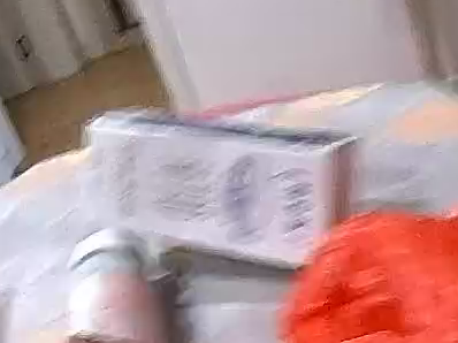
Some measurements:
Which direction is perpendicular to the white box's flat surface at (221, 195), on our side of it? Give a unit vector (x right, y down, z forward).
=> x=-0.48, y=0.20, z=-0.85
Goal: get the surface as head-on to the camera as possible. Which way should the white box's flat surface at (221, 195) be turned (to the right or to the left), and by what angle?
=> turn it 30 deg right
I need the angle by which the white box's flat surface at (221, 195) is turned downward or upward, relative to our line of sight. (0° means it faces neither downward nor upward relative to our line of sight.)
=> 15 deg down
